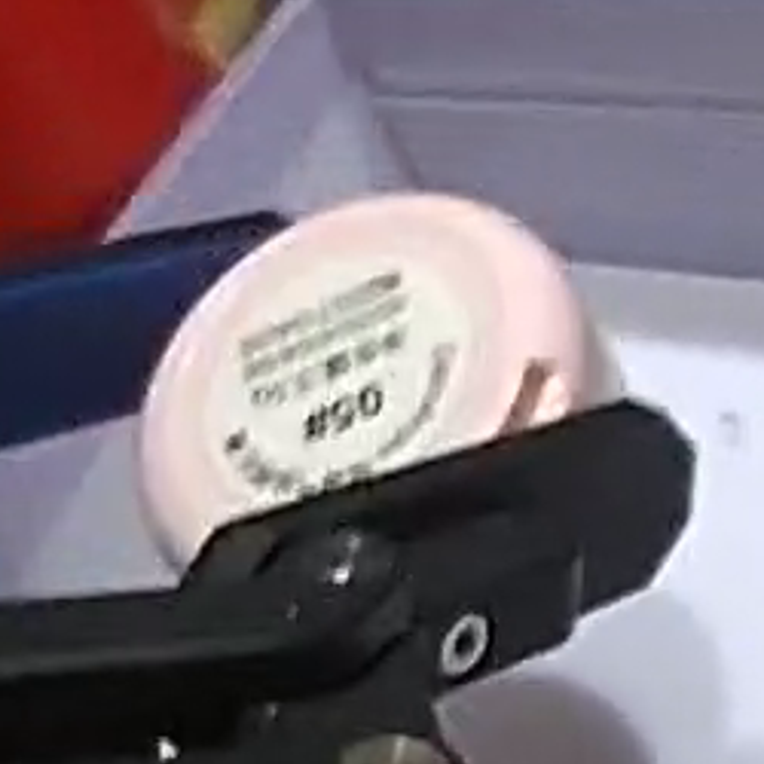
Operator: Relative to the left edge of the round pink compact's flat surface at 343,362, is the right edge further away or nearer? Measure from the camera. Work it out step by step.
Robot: Normal (right, down, forward): (-0.41, -0.57, -0.71)
Result: nearer
